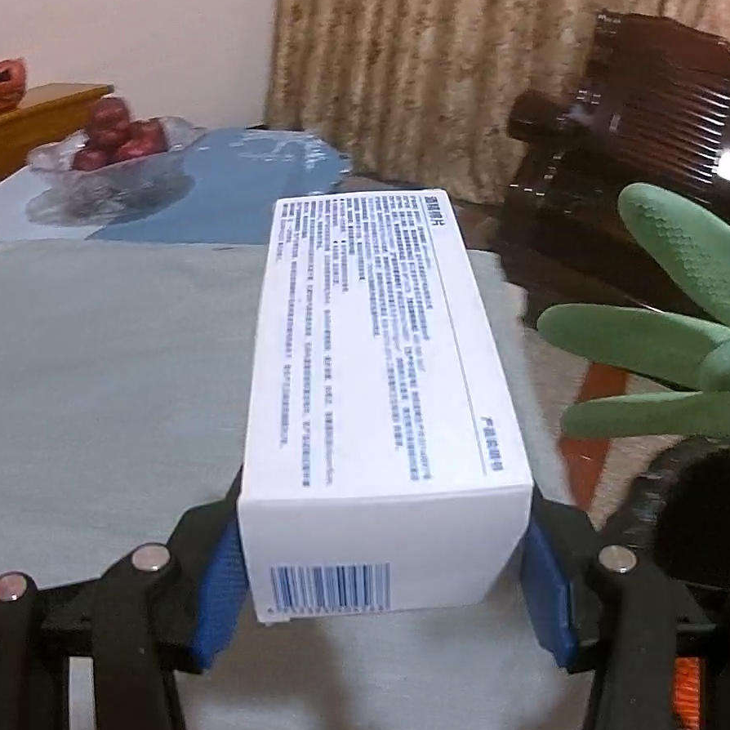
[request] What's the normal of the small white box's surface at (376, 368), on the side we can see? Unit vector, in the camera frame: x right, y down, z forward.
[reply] [-0.03, -0.63, -0.78]
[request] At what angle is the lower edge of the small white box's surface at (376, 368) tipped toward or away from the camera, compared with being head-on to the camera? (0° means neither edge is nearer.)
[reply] 39° toward.
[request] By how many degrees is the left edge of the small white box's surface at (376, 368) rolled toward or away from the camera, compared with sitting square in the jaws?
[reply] 1° away.
